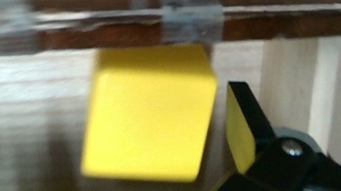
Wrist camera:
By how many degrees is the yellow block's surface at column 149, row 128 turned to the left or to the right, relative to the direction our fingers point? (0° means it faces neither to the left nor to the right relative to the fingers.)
5 deg right.
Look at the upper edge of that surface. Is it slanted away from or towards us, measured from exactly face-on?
Towards.
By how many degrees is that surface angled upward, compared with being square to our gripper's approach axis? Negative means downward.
-6
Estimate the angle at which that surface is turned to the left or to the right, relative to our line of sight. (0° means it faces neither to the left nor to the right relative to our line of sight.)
8 deg right.
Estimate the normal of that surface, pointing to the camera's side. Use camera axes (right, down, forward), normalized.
x=0.16, y=0.55, z=-0.82
